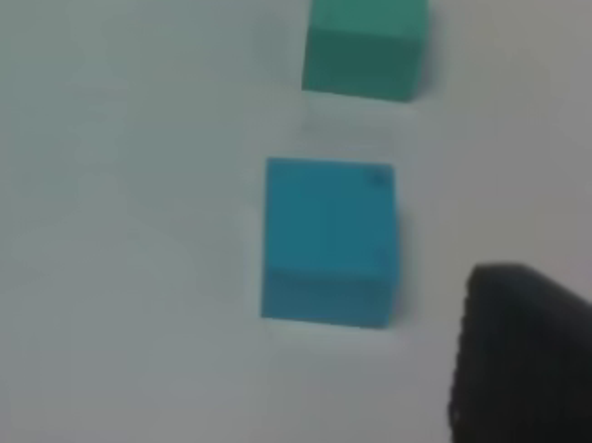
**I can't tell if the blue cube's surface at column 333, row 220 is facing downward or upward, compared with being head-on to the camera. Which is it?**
Upward.

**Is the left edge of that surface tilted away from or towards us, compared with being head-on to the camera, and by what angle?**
6 deg towards us.

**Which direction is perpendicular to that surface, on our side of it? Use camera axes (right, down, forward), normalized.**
[0.07, -0.43, -0.90]

